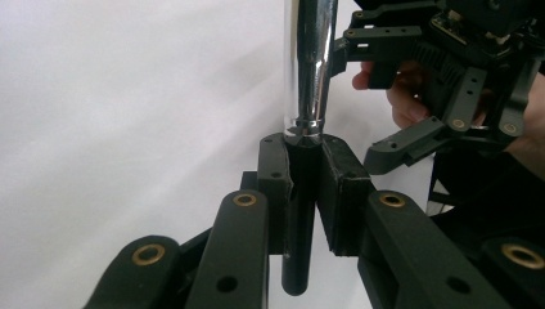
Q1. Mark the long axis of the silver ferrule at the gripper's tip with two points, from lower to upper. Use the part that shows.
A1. (305, 145) and (310, 0)

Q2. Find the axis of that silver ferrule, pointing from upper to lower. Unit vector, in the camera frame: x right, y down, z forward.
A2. (0.02, 0.88, 0.48)

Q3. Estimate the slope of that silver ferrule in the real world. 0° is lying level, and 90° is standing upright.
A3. 45°.

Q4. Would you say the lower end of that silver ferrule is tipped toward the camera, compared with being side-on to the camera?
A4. No.

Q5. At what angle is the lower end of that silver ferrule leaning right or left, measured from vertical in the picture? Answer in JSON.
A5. {"direction": "left", "degrees": 2}

